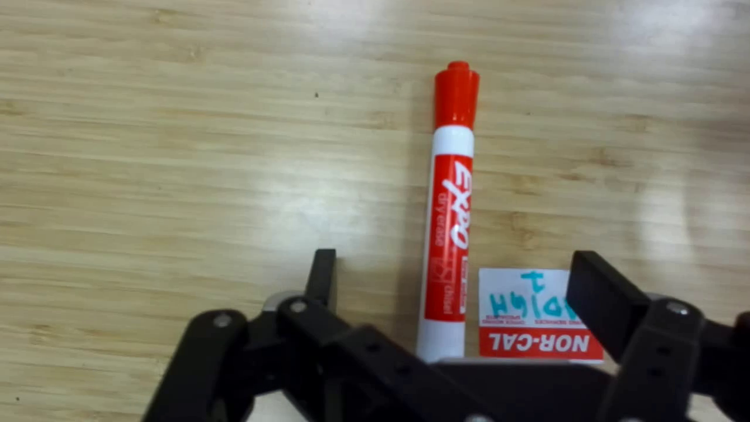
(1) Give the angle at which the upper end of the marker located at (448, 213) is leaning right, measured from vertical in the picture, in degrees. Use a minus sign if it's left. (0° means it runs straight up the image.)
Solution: 4
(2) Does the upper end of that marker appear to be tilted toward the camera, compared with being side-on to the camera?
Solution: nope
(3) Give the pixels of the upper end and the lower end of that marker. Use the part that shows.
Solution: (459, 61) and (437, 363)
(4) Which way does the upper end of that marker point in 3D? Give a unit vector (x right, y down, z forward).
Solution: (0.10, -0.99, 0.14)
